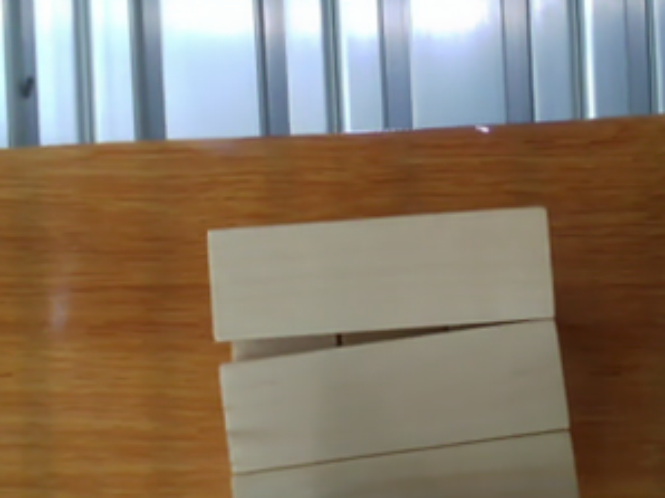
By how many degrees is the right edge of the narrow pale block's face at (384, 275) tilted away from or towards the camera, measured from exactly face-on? 1° towards
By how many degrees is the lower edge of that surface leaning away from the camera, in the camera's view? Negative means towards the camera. 0
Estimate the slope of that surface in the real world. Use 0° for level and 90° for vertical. 4°
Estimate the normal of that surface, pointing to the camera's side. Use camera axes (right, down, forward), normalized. (-0.06, -0.03, -1.00)
